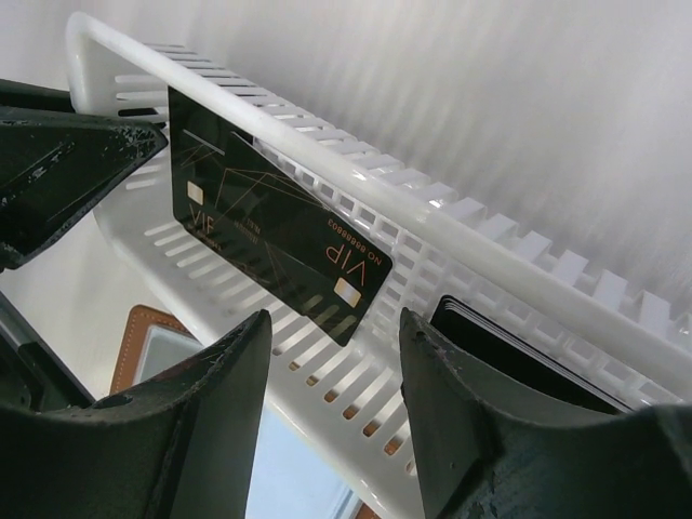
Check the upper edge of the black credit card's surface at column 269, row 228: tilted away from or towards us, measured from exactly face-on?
towards
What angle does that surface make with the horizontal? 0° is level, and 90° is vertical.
18 degrees
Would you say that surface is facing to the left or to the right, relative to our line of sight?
left
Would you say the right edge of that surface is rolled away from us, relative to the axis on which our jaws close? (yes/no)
no
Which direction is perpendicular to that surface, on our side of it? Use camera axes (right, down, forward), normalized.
(-0.52, 0.36, -0.77)
